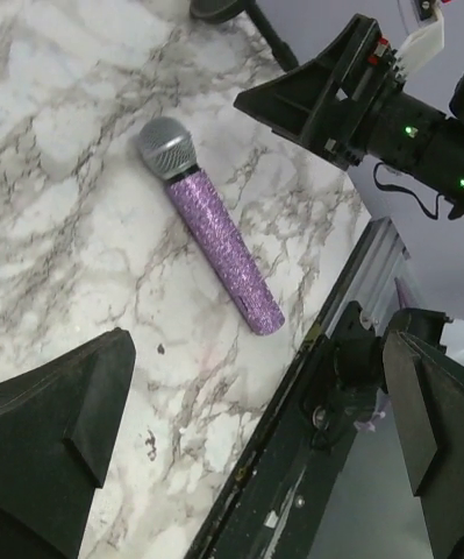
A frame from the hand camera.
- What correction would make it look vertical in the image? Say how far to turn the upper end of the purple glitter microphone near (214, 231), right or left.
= Turn it 31 degrees right
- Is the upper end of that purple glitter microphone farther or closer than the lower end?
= Closer
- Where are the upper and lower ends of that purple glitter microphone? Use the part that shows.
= (149, 122) and (274, 331)
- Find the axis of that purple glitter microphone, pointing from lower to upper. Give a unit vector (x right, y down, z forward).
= x=-0.49, y=-0.81, z=-0.32
